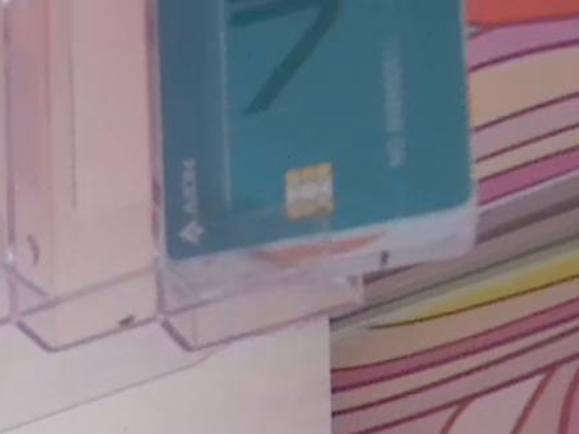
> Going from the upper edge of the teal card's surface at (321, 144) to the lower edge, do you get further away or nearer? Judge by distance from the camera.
Nearer
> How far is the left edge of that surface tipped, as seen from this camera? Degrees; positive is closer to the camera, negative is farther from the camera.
18
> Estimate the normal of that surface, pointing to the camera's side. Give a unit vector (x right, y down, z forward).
(0.27, -0.49, -0.83)
